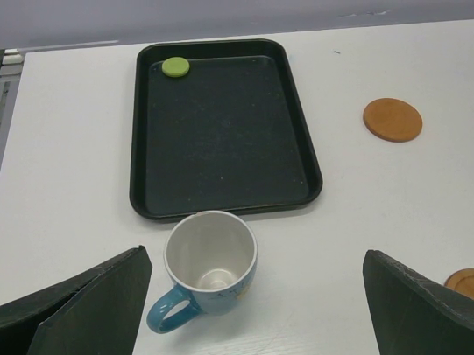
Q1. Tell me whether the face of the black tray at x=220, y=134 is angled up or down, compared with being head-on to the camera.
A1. up

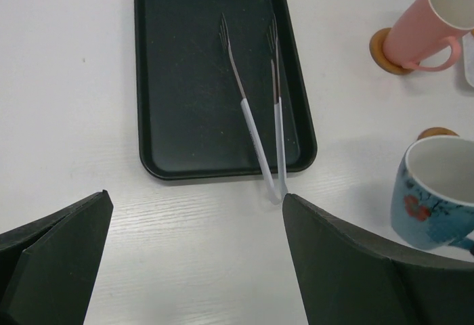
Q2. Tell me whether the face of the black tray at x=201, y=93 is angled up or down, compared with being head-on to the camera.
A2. up

